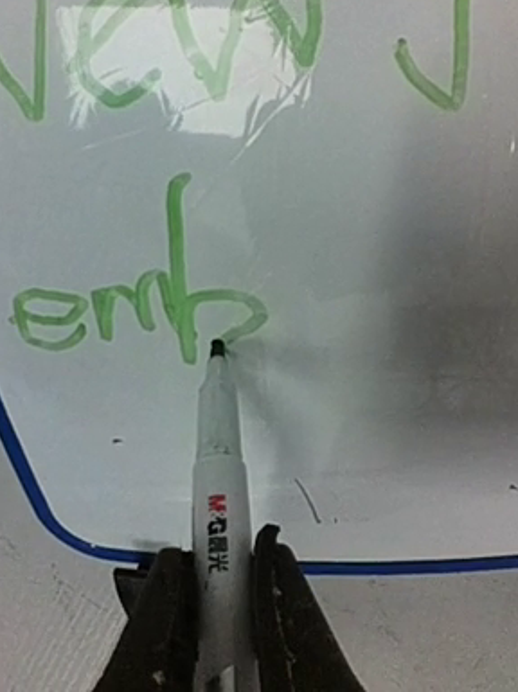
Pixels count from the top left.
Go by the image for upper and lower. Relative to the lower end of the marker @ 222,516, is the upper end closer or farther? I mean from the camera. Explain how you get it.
Ends: upper 214,340; lower 231,691
Axis, lower to upper (right, down, forward): (-0.09, -0.56, 0.83)
Result: farther
